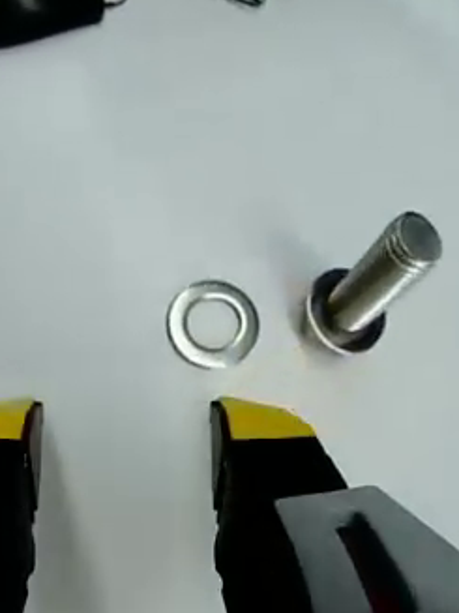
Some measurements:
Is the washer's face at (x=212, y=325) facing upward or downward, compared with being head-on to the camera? up
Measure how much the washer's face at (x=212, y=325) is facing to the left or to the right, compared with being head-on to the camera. 9 degrees right
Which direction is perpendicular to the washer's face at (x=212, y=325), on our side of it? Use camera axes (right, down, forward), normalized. [0.18, -0.38, -0.91]
